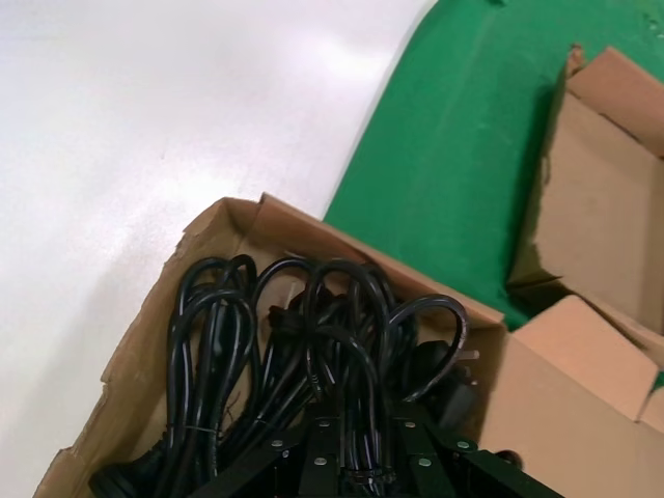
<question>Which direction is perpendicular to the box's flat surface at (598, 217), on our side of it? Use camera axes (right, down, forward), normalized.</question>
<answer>[0.31, -0.23, -0.92]</answer>
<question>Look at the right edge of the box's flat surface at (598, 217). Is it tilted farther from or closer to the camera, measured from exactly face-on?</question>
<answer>Farther</answer>
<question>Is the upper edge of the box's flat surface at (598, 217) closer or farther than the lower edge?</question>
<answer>Farther</answer>
